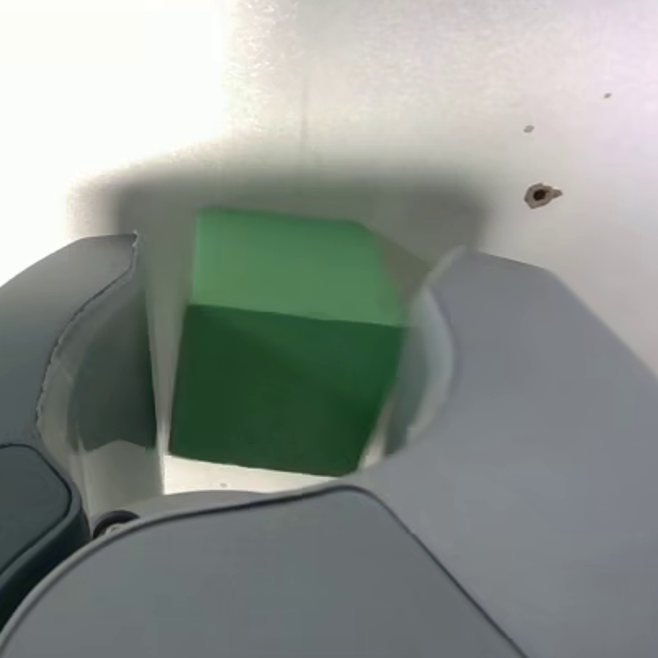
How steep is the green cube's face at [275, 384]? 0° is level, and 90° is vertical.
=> 8°
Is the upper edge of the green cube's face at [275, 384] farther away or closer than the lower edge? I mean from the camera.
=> closer
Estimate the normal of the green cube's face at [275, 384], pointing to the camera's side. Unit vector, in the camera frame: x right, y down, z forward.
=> (0.09, 0.48, -0.87)
